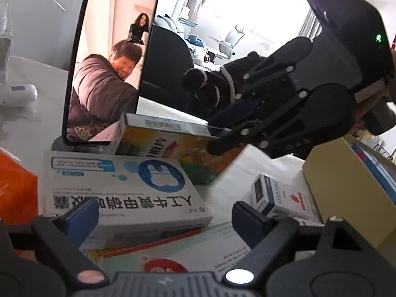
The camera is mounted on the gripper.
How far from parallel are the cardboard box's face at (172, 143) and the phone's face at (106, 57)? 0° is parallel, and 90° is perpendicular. 27 degrees
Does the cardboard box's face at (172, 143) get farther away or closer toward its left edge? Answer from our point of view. closer
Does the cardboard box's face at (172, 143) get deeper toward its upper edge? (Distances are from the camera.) no
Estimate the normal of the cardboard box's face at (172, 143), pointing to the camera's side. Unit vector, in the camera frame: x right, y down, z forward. (0.39, 0.71, -0.59)
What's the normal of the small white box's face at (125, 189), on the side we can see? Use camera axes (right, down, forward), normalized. (0.39, -0.80, -0.45)
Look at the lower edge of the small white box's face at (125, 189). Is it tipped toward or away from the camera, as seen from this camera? toward
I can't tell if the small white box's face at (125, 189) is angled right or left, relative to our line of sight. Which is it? right
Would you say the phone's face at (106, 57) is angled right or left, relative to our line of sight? right
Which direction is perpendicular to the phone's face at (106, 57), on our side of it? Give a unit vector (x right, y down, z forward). (0.68, 0.35, -0.65)
